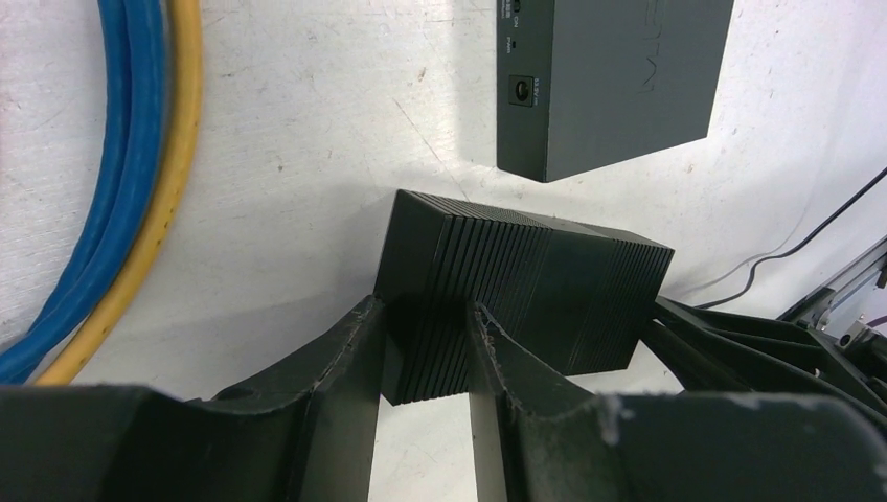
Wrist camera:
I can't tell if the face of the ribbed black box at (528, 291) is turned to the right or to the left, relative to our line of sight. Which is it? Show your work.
Normal (right, down, forward): x=0.55, y=0.32, z=-0.77
Result: To the right
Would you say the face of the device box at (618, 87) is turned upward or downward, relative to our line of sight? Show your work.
Normal (right, down, forward): x=0.55, y=0.34, z=-0.76
Result: Downward
